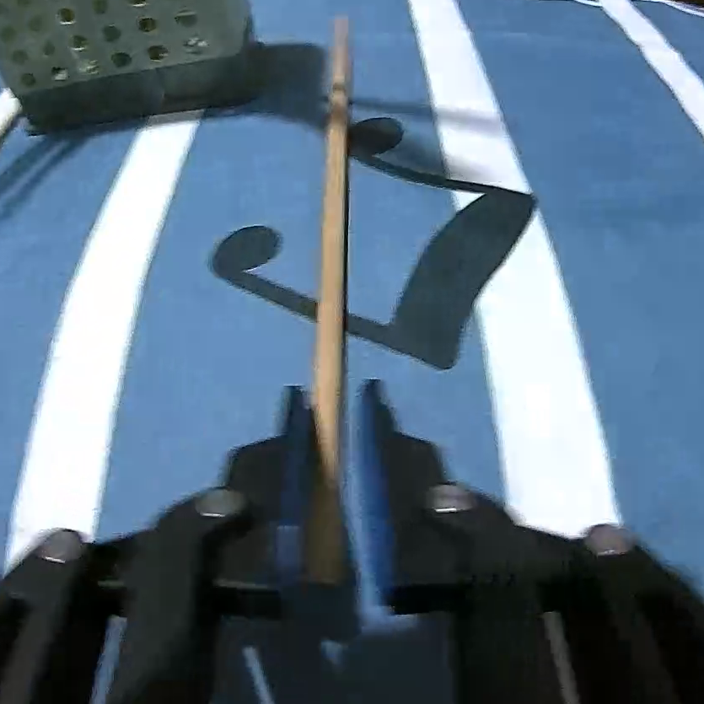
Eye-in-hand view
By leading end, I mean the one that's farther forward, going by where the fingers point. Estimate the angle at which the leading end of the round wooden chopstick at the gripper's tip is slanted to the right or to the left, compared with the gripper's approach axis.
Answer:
2° right
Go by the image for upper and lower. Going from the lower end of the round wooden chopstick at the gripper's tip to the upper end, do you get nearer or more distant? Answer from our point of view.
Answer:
more distant
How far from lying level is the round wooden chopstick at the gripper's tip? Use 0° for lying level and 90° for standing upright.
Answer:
1°
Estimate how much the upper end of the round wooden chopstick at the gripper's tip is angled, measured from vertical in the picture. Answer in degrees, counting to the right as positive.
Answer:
2
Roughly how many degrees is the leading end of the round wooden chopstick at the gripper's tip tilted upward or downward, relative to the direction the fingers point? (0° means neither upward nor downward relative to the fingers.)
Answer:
36° up
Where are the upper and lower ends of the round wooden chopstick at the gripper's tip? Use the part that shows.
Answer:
(341, 18) and (323, 583)
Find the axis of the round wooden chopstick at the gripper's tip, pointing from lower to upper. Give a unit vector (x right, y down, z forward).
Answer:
(0.00, -0.86, 0.51)
